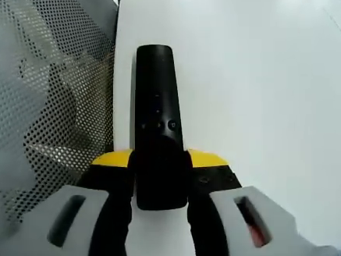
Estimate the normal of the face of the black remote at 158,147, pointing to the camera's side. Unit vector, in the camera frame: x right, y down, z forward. [0.00, -0.24, -0.97]
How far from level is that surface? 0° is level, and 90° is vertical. 1 deg
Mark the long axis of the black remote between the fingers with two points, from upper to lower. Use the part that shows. 153,45 and 161,209
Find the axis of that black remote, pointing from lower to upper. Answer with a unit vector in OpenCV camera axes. [-0.07, -0.97, 0.24]
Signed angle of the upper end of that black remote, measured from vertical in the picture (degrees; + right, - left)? -3
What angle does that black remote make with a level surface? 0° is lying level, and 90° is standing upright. 0 deg
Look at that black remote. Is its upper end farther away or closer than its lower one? Farther away
